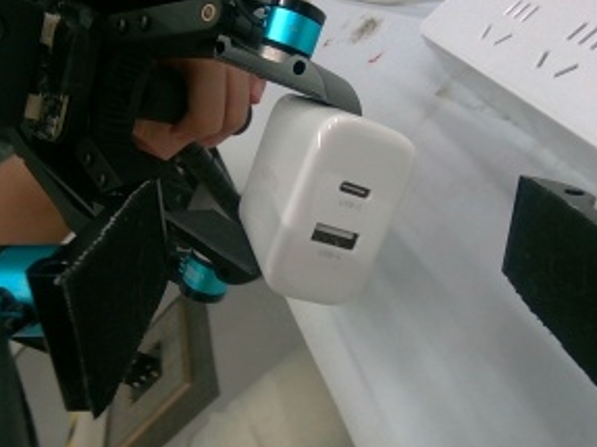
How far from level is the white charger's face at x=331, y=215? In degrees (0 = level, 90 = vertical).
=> 76°
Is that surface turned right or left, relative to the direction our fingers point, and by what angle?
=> 7° right
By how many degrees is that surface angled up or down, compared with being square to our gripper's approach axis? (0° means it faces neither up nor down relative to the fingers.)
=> 2° down
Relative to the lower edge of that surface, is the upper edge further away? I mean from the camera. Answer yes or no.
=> no
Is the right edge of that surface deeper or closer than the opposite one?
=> deeper
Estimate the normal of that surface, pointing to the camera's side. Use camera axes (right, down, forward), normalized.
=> [0.13, 0.32, -0.94]
